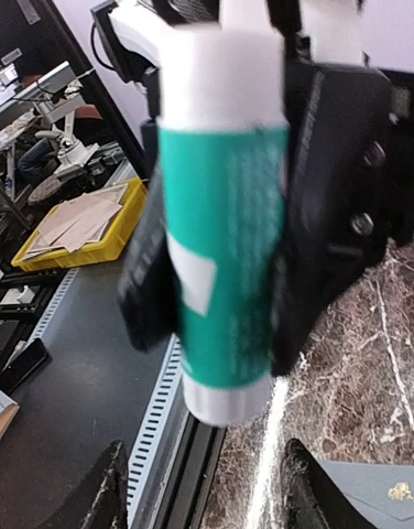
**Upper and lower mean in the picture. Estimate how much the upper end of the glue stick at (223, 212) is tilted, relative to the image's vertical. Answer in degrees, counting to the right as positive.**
-2

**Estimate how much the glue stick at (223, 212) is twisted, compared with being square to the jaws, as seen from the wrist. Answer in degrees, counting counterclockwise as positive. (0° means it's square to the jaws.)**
3

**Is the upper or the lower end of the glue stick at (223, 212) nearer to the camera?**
upper

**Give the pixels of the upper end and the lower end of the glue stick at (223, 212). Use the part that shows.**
(213, 0) and (229, 424)

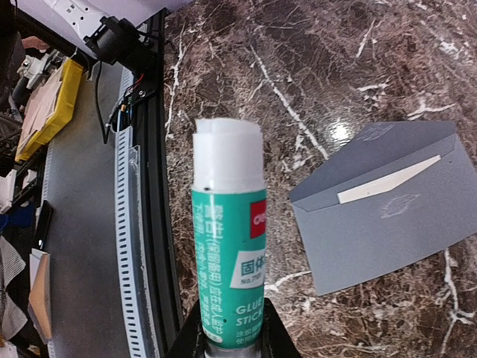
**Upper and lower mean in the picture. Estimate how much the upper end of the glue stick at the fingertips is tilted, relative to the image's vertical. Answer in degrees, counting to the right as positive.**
-2

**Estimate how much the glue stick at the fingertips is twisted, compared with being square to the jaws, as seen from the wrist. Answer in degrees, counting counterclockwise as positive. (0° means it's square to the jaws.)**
1

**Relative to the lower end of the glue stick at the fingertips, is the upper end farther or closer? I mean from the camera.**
closer

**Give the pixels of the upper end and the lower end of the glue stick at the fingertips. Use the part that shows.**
(227, 118) and (233, 357)

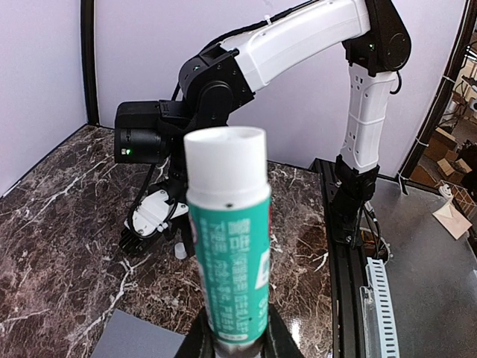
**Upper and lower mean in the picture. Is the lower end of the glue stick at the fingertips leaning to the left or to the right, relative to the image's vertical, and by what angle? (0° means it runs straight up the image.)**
right by 6°

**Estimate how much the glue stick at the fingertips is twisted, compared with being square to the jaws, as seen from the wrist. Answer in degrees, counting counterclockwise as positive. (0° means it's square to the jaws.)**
3

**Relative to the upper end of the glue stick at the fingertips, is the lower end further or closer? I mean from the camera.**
further

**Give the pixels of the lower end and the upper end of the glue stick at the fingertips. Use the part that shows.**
(243, 356) and (220, 127)

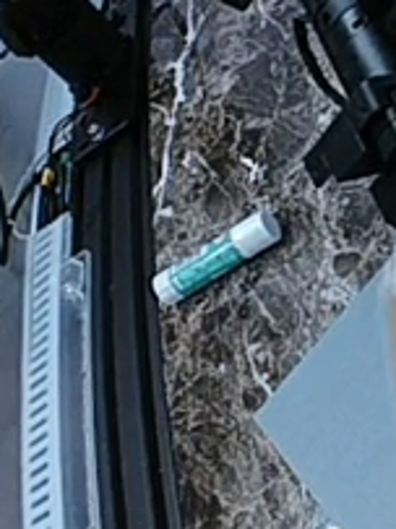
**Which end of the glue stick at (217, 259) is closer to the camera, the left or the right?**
right

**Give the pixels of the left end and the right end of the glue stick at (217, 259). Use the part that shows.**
(156, 297) and (277, 221)

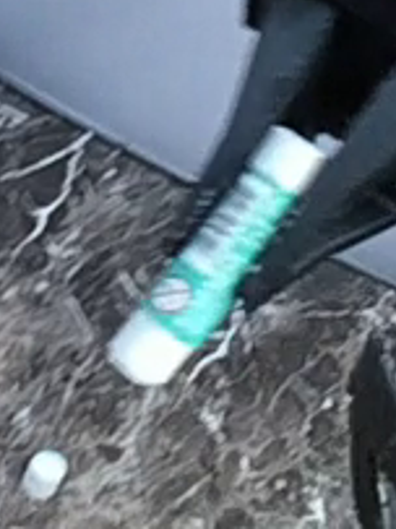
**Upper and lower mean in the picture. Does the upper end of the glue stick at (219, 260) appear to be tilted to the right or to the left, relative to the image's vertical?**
right

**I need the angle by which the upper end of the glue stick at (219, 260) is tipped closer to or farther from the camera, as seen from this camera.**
closer by 2°

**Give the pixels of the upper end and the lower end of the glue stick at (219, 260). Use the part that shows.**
(302, 137) and (132, 380)

